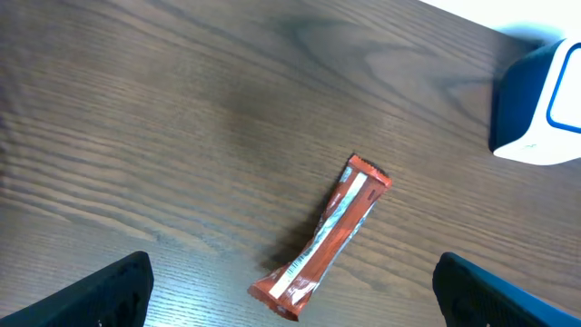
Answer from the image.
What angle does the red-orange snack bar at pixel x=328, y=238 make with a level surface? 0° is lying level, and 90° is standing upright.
8 deg
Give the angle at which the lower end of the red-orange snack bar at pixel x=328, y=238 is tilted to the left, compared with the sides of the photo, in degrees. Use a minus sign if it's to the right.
32
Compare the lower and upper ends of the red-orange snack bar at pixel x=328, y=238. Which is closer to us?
Lower
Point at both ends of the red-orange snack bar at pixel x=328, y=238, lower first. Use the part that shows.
x=278, y=317 and x=373, y=166
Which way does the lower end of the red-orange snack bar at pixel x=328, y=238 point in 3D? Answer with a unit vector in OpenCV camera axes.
(-0.57, 0.74, -0.36)
